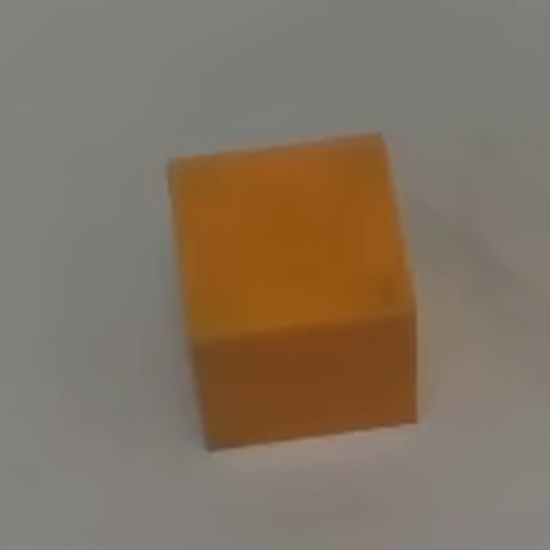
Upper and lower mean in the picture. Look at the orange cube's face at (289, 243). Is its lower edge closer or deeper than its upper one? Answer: Closer.
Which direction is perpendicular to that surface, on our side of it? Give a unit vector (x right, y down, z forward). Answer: [-0.08, -0.52, -0.85]
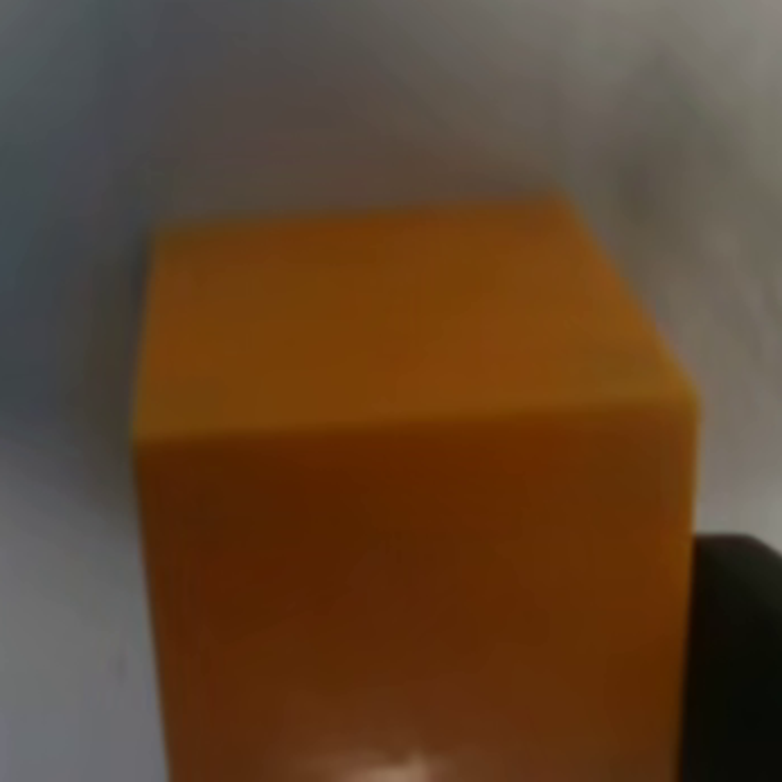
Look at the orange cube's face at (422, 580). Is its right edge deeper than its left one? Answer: Yep.
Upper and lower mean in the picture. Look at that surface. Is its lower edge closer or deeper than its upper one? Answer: Deeper.
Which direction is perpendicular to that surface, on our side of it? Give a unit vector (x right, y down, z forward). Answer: [0.11, 0.43, -0.90]
